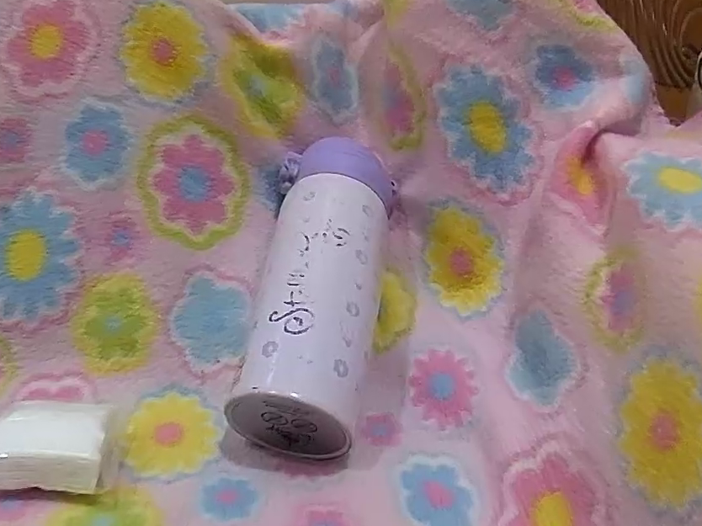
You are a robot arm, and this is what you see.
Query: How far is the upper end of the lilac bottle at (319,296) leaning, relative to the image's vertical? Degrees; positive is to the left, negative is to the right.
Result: -12
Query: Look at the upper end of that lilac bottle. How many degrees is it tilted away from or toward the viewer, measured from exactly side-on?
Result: away from the viewer by 39°
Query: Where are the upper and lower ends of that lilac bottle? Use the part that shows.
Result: (349,138) and (281,455)
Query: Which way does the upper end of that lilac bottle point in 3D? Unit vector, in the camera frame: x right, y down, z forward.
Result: x=0.16, y=-0.75, z=0.64
